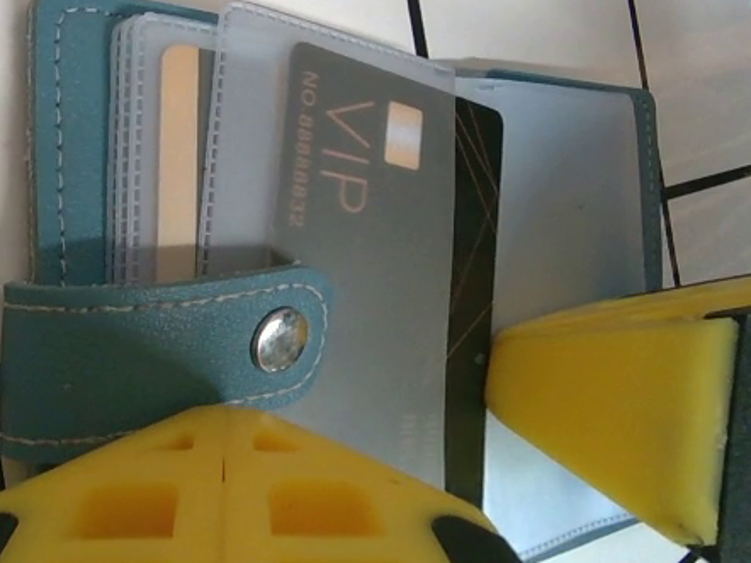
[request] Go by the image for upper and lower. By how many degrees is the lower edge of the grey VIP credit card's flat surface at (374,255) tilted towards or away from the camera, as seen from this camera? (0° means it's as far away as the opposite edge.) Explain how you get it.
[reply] Normal (right, down, forward): x=0.71, y=0.02, z=-0.70
Result: 0 deg.
